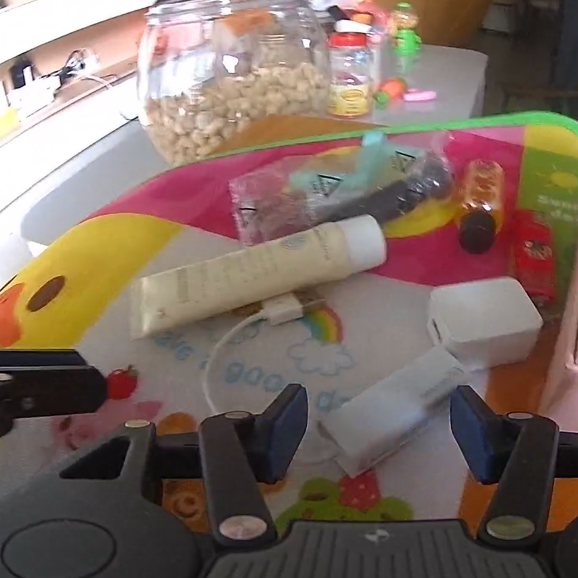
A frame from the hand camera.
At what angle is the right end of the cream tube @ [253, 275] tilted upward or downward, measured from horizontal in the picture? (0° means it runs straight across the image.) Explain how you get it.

Ends: right [383, 237]; left [125, 316]
Result: Up by 17 degrees.

